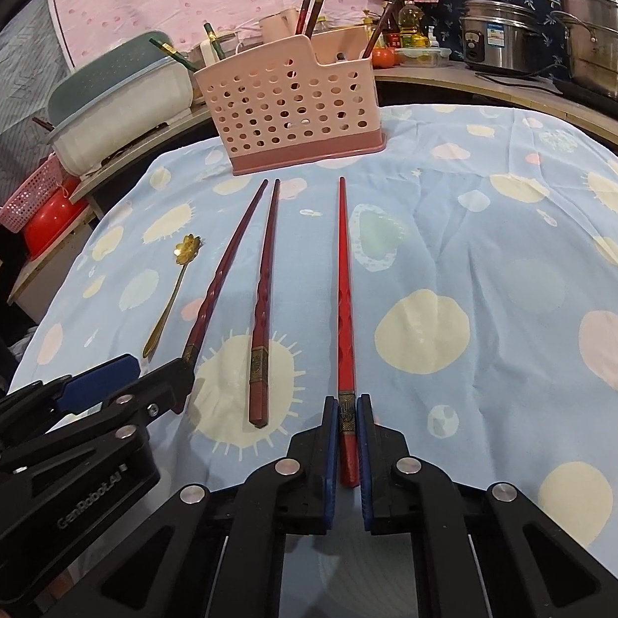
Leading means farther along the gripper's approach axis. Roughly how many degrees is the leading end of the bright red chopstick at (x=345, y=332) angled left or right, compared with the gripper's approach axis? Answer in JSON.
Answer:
{"direction": "left", "degrees": 2}
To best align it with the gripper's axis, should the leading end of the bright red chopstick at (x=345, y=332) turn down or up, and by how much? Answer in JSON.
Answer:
{"turn": "down", "degrees": 37}
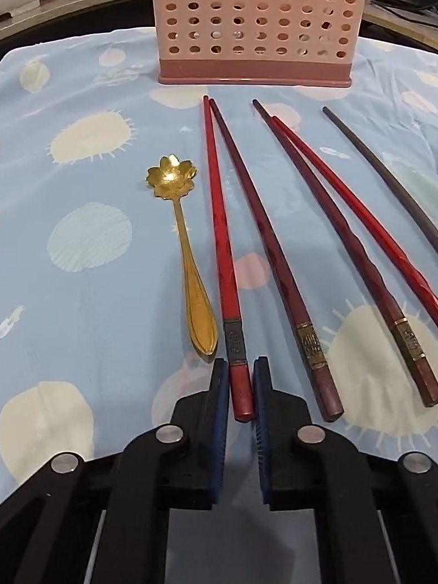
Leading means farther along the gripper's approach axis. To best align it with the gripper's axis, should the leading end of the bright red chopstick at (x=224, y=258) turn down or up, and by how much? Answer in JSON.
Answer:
{"turn": "down", "degrees": 41}
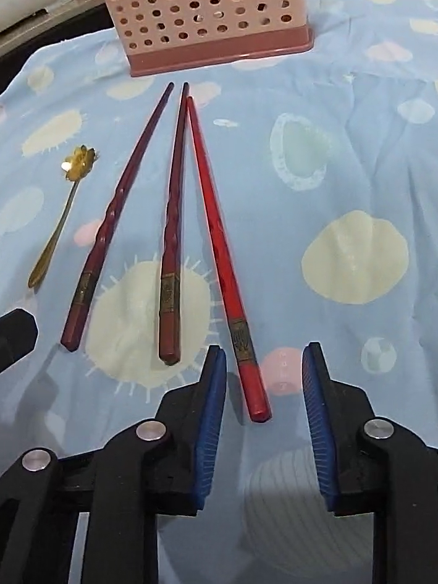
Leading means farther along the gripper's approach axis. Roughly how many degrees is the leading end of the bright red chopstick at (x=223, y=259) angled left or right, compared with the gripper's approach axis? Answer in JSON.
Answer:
{"direction": "left", "degrees": 17}
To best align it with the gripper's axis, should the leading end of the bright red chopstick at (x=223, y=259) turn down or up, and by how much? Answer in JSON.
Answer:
{"turn": "down", "degrees": 36}
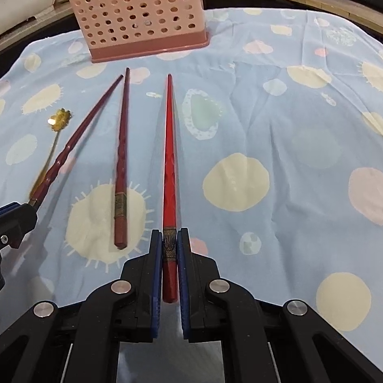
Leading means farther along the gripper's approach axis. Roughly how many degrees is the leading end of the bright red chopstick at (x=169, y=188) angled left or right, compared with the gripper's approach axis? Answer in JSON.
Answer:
{"direction": "none", "degrees": 0}
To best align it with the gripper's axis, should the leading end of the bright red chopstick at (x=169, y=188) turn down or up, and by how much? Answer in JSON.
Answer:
{"turn": "down", "degrees": 27}
